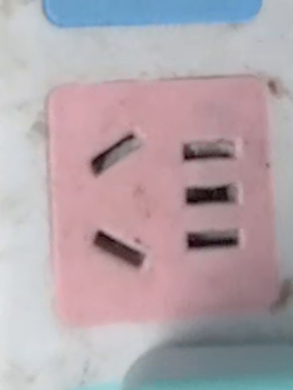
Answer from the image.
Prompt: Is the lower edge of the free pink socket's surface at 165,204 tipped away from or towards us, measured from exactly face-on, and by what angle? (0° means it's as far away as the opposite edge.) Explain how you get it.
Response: Normal (right, down, forward): (0.05, 0.01, -1.00)
Result: 1 deg away.

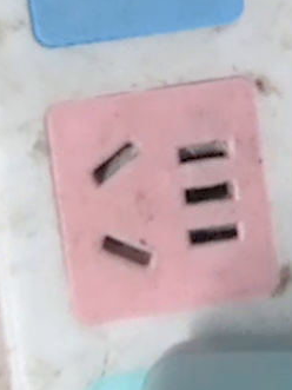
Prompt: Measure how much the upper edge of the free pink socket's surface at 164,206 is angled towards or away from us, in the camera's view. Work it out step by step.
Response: Normal (right, down, forward): (-0.03, 0.09, -1.00)
Result: 6 deg towards.

